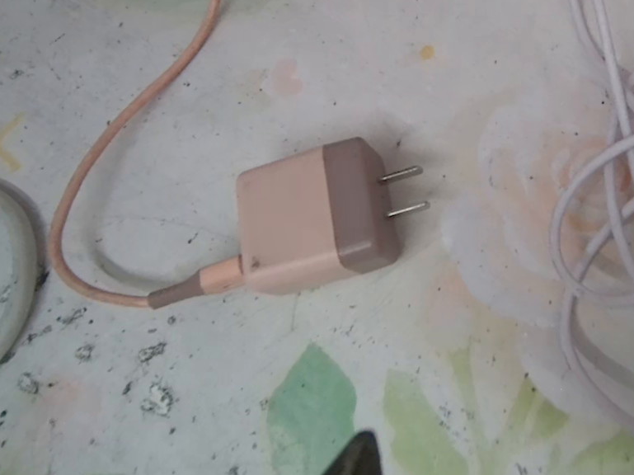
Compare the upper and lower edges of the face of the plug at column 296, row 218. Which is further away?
Upper.
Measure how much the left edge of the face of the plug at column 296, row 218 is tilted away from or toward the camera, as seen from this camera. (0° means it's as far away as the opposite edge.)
30° away.
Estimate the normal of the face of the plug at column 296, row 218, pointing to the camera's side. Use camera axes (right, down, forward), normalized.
(-0.47, -0.16, -0.87)
